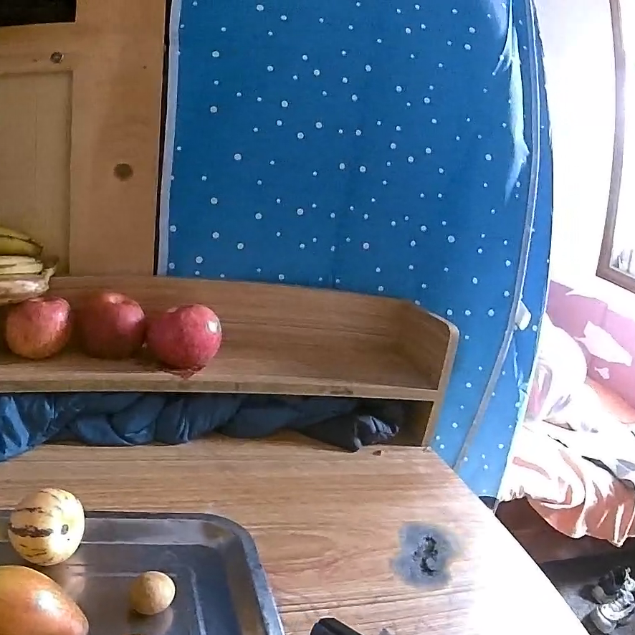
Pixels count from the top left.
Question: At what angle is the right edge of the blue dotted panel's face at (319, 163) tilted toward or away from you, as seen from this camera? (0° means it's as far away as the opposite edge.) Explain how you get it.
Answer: Normal (right, down, forward): x=0.32, y=0.37, z=-0.87
Result: Away from me by 20 degrees.

